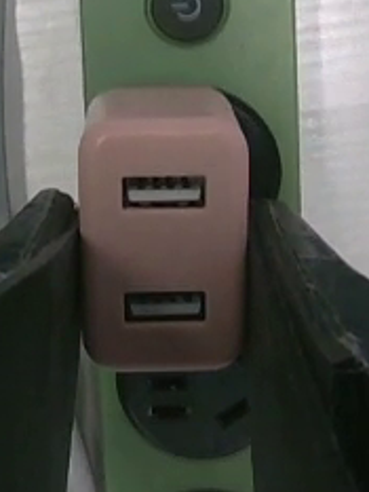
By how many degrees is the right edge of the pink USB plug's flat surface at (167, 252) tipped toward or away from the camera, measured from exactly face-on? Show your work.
Normal (right, down, forward): (0.05, 0.28, -0.96)
Result: 2 degrees away
